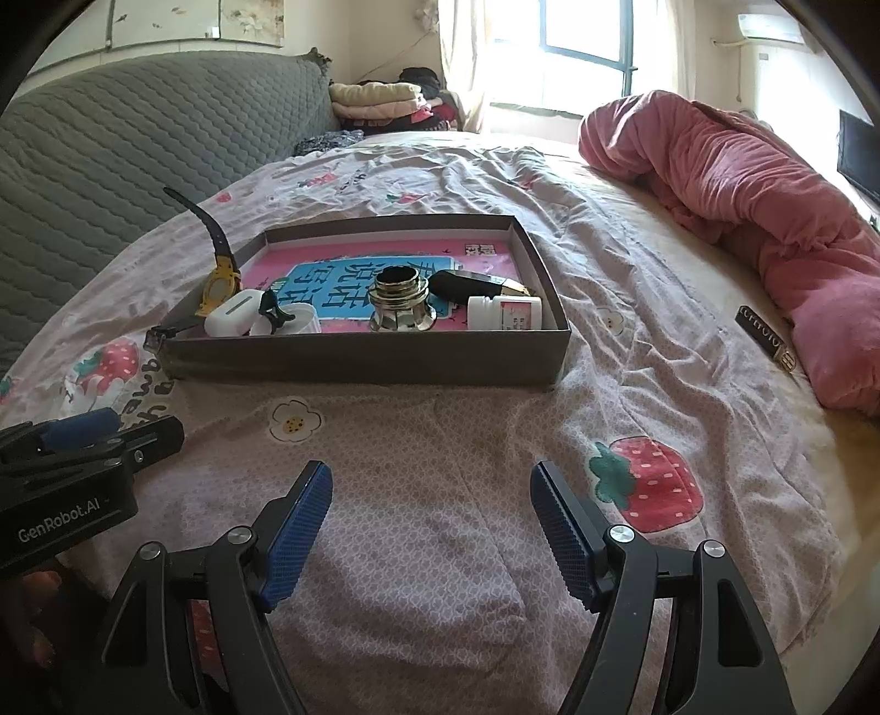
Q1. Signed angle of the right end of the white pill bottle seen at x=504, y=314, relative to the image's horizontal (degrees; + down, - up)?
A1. 0

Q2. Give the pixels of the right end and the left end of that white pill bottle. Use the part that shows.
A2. x=542, y=314 and x=467, y=314

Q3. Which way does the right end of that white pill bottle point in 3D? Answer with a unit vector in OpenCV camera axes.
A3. x=0.98, y=0.00, z=-0.22

